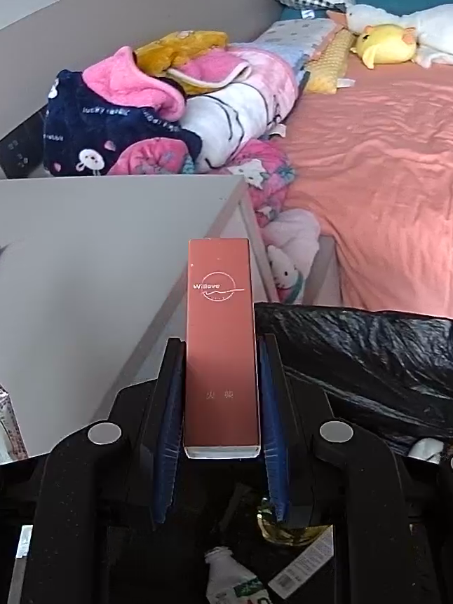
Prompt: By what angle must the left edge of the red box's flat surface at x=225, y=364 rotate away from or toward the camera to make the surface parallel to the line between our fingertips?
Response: Turn it 1 deg toward the camera

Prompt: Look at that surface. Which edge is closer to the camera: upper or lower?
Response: Lower

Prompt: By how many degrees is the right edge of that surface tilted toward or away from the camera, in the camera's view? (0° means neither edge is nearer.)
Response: 1 deg toward

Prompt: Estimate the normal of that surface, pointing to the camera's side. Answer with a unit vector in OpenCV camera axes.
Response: [-0.01, -0.53, -0.85]

